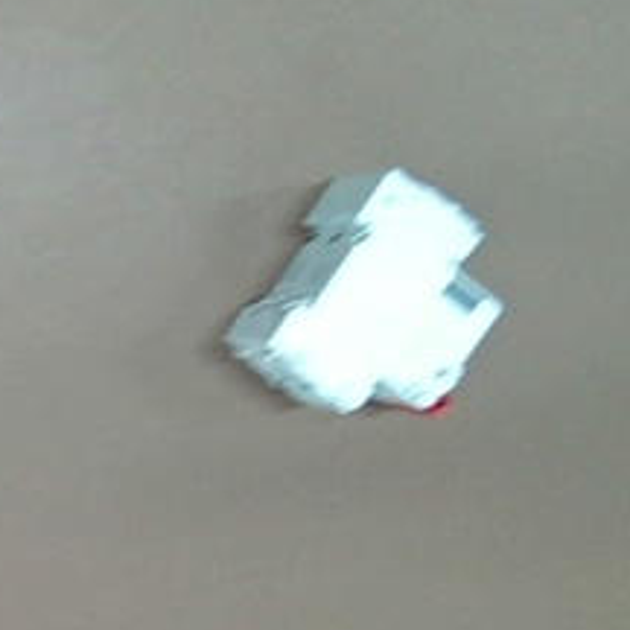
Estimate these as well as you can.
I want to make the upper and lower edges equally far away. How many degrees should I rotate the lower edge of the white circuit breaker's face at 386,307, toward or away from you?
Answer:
turn it 4 degrees toward me
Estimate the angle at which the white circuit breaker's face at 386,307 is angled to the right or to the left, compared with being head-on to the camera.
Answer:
32 degrees to the right
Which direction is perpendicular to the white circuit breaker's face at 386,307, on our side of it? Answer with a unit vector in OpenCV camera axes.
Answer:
[0.49, 0.06, -0.87]
